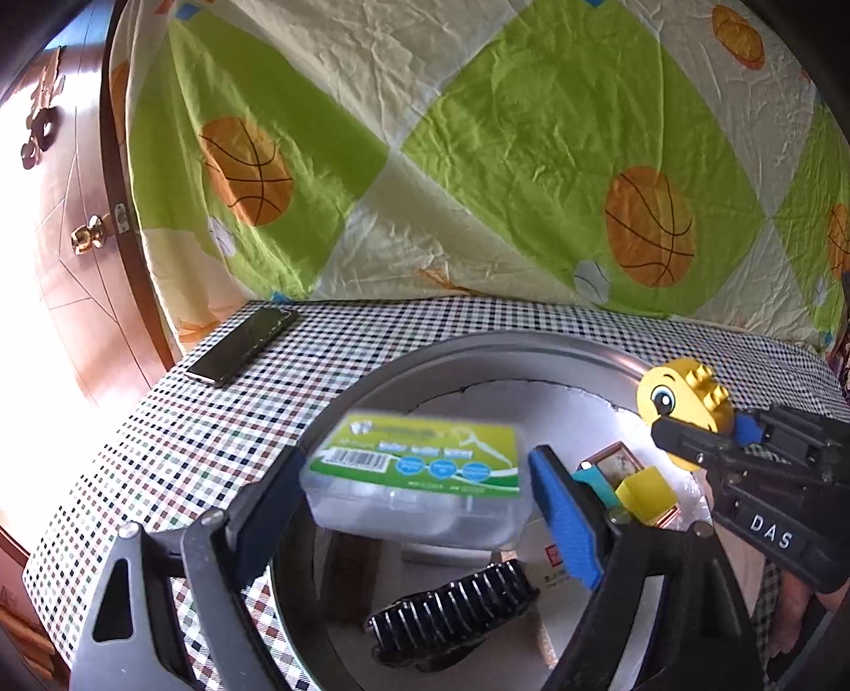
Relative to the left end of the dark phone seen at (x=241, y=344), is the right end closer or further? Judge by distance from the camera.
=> Further.
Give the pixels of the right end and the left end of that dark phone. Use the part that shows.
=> (x=290, y=303) and (x=195, y=387)
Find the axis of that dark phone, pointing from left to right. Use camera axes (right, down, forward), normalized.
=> [0.29, -0.55, 0.79]
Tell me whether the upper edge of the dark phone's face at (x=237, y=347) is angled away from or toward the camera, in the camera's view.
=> Away.
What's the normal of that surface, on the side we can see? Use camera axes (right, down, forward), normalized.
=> [-0.04, -0.83, -0.56]
